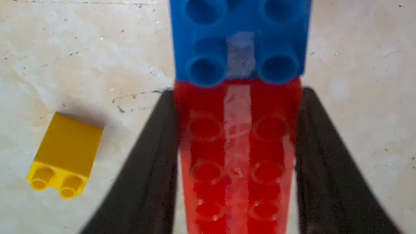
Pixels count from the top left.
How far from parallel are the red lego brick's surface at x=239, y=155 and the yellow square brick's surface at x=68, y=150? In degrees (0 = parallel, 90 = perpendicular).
88°
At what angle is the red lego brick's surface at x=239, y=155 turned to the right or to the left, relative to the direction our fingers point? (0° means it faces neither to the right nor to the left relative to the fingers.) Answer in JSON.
{"direction": "none", "degrees": 0}
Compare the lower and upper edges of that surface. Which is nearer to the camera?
upper
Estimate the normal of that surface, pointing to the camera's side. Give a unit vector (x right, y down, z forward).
[-0.04, 0.73, -0.68]
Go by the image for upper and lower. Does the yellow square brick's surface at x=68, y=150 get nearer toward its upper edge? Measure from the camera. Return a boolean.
false
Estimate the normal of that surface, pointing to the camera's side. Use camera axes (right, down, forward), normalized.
[0.43, -0.57, -0.70]
